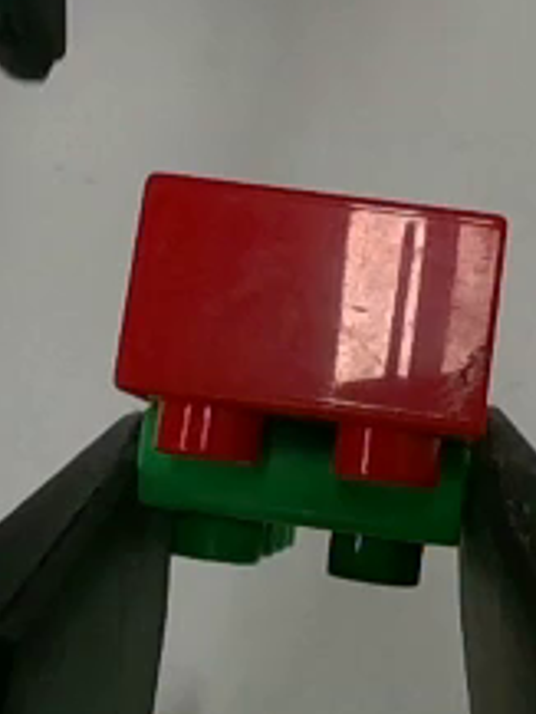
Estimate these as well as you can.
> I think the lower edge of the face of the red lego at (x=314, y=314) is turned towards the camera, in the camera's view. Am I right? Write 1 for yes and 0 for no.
1
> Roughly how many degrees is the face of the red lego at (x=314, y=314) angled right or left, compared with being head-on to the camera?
4 degrees left
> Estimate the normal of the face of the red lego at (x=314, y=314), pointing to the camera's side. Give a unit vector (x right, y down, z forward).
[-0.11, -0.11, -0.99]
